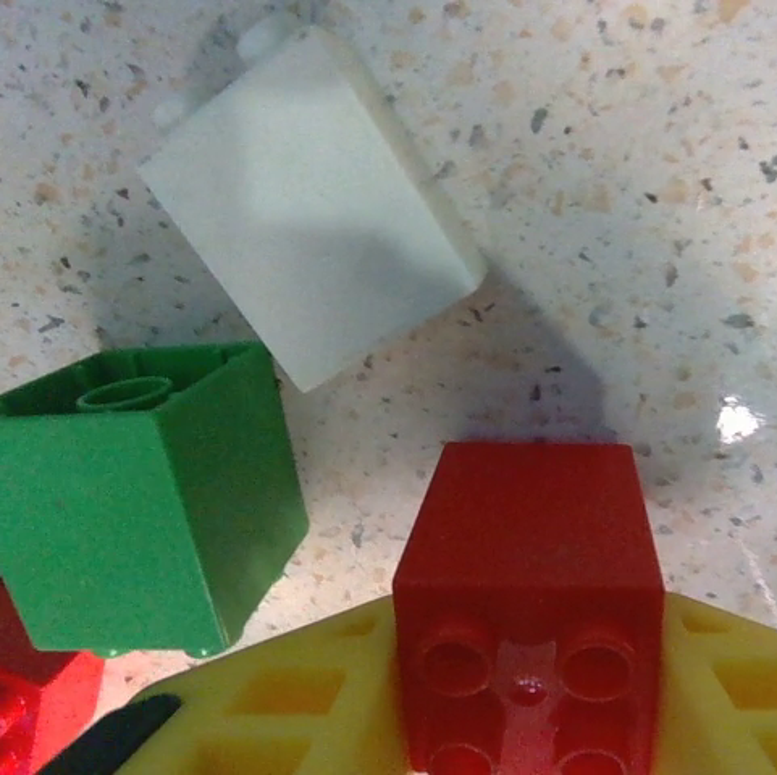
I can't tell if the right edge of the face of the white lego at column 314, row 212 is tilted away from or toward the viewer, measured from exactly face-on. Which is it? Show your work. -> Normal (right, down, forward): (-0.28, 0.35, -0.89)
Result: toward
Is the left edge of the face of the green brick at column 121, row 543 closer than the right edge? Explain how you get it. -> Normal (right, down, forward): (-0.25, 0.34, -0.91)
Result: no
